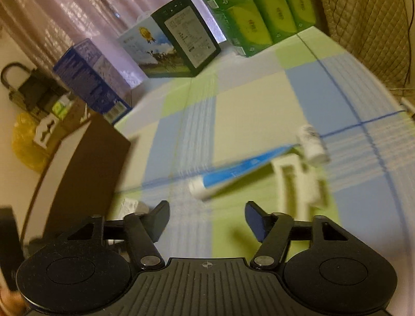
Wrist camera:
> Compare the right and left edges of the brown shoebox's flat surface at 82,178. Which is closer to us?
left
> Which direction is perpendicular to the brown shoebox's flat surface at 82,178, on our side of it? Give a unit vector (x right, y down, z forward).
x=0.89, y=-0.16, z=-0.43
